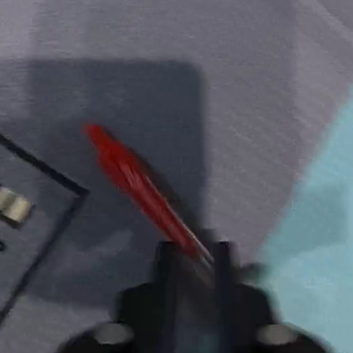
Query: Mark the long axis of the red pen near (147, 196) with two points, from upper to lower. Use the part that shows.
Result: (87, 124) and (210, 267)
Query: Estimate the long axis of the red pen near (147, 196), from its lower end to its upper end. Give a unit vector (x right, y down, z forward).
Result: [-0.64, -0.76, -0.12]
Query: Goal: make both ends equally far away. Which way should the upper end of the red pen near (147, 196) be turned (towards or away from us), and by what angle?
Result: turn it away from us by 7°
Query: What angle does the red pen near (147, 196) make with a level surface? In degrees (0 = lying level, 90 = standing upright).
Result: 1°
